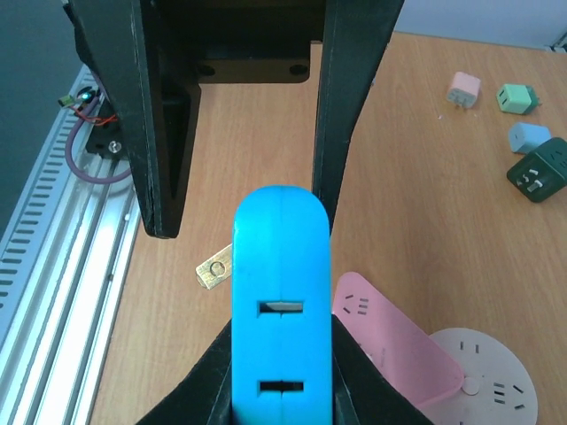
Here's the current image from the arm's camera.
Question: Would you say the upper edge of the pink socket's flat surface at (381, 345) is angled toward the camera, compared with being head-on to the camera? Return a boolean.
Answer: False

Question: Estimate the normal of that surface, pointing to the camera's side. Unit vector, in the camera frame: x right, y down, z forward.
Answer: [-0.13, -0.65, -0.75]

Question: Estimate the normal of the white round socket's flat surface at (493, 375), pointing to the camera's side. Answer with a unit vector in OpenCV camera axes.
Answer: [-0.14, -0.57, -0.81]

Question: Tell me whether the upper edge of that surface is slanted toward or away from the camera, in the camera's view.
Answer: Away.

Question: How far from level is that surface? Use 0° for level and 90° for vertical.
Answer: 16 deg.

